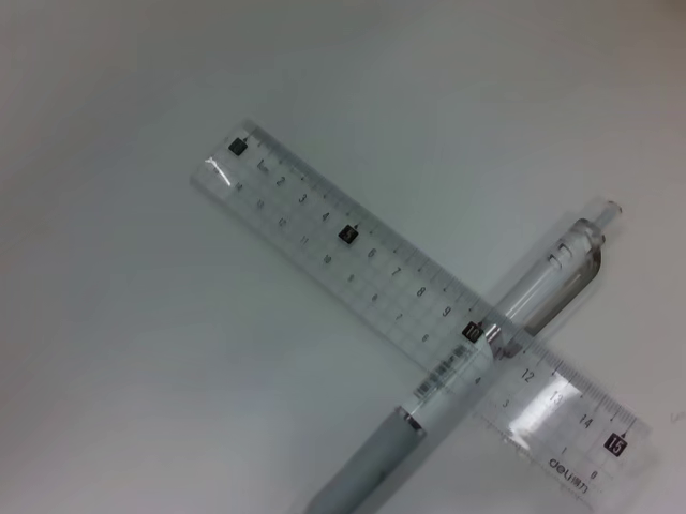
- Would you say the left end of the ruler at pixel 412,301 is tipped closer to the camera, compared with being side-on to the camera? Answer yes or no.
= no
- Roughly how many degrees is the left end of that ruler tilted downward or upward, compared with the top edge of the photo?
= upward by 39 degrees
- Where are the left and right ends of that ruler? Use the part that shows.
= 216,144 and 629,475
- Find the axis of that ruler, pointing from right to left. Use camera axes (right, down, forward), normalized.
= x=-0.75, y=-0.60, z=0.27
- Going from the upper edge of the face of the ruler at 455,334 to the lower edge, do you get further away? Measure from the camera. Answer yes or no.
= no
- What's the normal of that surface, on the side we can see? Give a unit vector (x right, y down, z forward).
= x=-0.10, y=-0.30, z=-0.95
